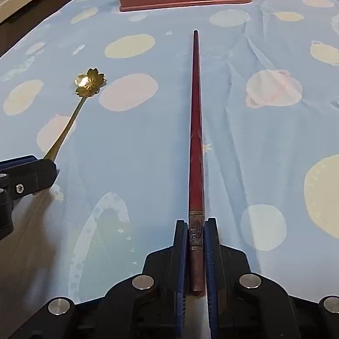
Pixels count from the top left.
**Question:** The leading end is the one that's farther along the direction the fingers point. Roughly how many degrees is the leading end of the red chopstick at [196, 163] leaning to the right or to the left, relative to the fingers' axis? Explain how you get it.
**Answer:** Ends: upper [195, 30]; lower [197, 296]
Axis, lower to upper (right, down, forward): x=0.06, y=-0.79, z=0.61
Fingers: x=0.10, y=-0.28, z=0.95
Result: 0°

